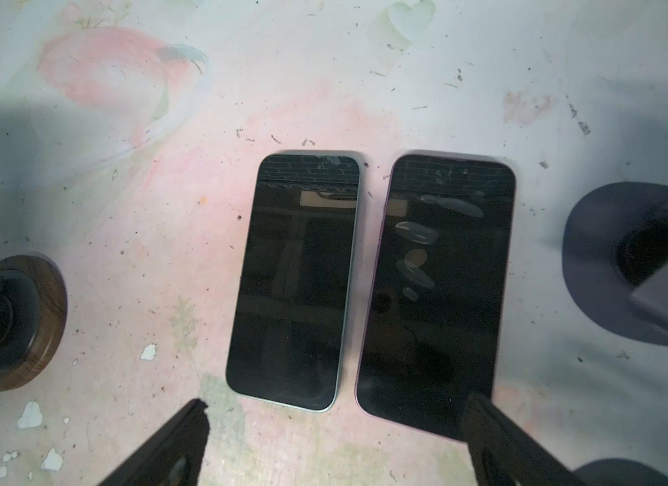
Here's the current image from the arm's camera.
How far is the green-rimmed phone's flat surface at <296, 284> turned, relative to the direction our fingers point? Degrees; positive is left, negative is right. 13
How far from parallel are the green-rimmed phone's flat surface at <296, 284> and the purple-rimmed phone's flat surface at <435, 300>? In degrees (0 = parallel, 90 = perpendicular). 1°.
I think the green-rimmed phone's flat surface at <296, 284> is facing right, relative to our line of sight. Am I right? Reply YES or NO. NO
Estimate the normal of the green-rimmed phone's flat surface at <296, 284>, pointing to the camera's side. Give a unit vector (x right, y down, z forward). x=-0.16, y=-0.20, z=-0.97
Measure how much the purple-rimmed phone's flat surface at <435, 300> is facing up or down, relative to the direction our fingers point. 36° up.
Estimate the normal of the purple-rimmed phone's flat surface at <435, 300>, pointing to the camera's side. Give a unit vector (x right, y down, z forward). x=-0.17, y=-0.20, z=-0.97
